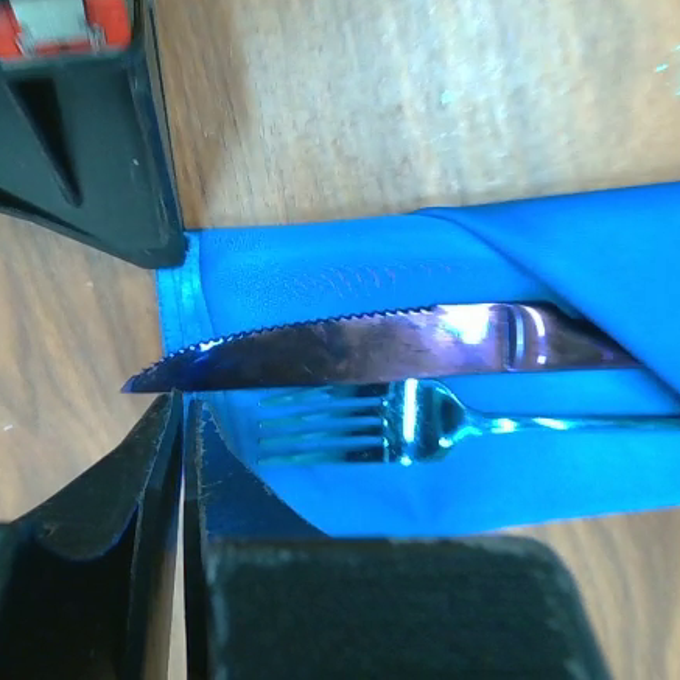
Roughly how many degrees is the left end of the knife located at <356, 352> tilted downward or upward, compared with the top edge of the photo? 6 degrees down
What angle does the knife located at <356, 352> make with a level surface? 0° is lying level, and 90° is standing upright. 1 degree
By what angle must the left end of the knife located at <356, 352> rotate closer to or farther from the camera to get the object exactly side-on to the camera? turn it 6 degrees farther from the camera
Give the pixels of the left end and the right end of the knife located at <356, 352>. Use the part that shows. <122, 374> and <630, 325>
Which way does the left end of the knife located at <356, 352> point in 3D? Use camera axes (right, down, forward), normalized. (-0.99, 0.10, -0.07)
